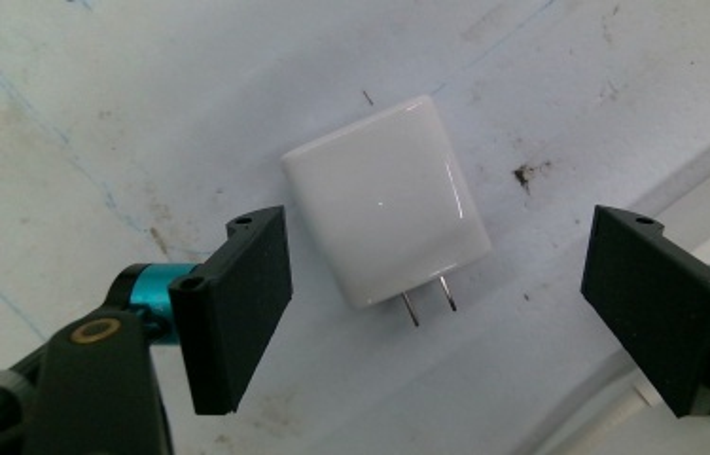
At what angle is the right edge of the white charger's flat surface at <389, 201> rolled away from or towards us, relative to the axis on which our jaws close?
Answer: 1° away from us
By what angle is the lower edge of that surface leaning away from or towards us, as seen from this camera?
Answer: 4° away from us
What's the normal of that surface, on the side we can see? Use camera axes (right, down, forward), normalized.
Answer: x=-0.09, y=0.13, z=-0.99
